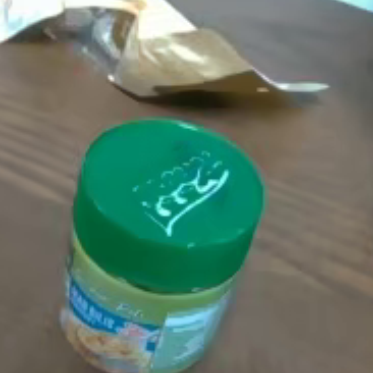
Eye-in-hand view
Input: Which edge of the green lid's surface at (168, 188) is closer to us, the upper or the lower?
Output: Lower.
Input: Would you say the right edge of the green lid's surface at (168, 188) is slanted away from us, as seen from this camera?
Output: Yes.
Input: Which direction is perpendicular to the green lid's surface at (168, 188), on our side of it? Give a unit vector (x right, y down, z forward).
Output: [0.26, -0.70, -0.67]
